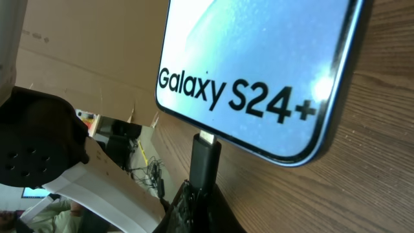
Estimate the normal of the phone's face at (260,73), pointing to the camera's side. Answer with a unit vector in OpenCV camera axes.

(-0.71, -0.07, -0.70)

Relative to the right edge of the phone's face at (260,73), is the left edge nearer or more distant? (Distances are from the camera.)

more distant

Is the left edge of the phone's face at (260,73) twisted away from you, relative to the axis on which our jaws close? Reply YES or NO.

YES

